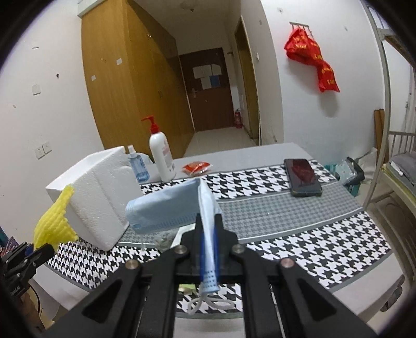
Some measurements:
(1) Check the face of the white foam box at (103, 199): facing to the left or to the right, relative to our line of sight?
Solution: To the right
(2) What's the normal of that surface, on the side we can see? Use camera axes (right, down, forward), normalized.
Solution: (0.94, -0.03, -0.34)
